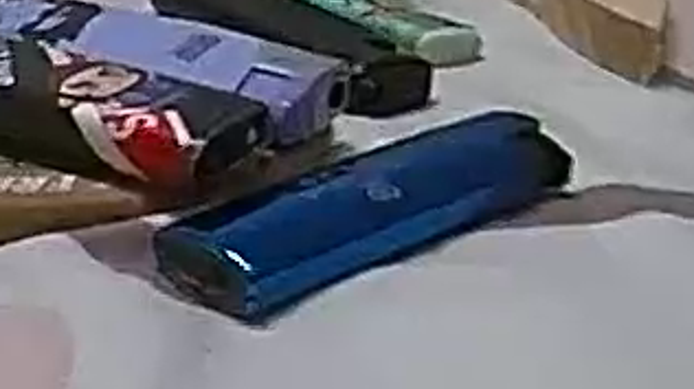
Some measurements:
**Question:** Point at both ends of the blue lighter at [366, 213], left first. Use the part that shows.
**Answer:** [170, 297] and [564, 137]

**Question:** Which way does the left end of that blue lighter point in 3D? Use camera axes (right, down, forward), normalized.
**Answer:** x=-0.67, y=0.28, z=-0.68

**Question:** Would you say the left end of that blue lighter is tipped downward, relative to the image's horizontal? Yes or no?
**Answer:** Yes

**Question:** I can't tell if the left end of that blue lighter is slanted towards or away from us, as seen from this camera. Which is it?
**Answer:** Towards

